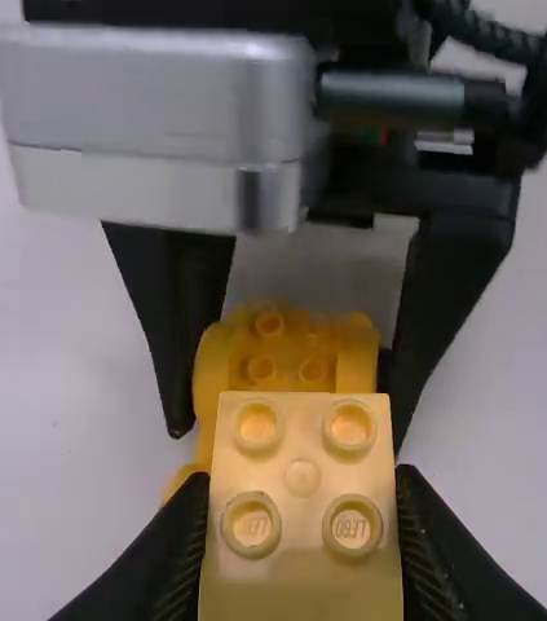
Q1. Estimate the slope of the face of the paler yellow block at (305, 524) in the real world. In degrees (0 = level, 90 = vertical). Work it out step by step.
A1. Normal (right, down, forward): x=-0.05, y=-0.49, z=-0.87
Up: x=-0.16, y=-0.47, z=-0.87
Result: 6°.

